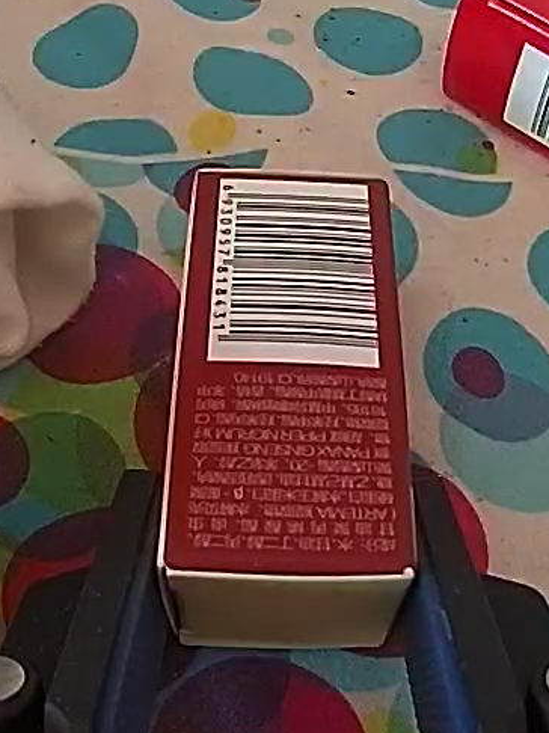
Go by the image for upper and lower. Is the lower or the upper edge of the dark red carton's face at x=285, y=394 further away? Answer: the upper edge
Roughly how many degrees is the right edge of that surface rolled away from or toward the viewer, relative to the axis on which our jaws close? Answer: away from the viewer by 1°
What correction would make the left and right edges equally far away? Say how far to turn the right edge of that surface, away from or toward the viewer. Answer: turn it toward the viewer by 2°
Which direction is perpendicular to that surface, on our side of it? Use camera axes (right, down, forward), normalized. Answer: x=0.01, y=-0.54, z=-0.84
